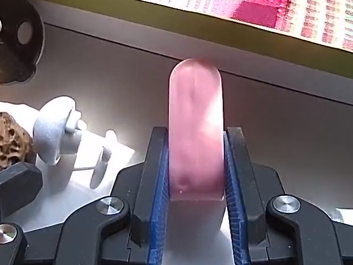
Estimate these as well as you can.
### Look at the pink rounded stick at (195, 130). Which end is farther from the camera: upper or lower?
upper

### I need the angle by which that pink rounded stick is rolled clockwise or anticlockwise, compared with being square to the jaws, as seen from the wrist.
anticlockwise by 3°

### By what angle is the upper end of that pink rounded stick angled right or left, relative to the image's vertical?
left by 3°

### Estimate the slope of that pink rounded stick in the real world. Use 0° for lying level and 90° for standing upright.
4°

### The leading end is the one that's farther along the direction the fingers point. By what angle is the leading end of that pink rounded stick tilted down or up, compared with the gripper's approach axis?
up by 47°

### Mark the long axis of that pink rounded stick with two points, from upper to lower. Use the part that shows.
(192, 59) and (198, 201)

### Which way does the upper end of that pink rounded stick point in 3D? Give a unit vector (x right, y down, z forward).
[-0.02, -0.97, 0.26]

